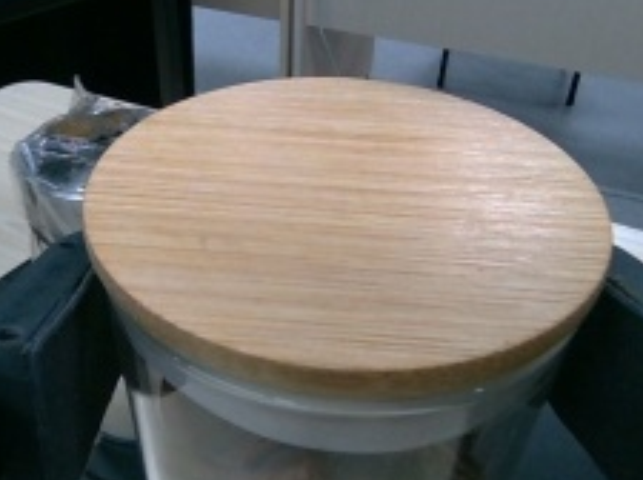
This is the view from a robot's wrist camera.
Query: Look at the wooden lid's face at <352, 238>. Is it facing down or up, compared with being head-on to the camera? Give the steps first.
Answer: Normal (right, down, forward): x=0.08, y=-0.74, z=-0.67
Result: Up.
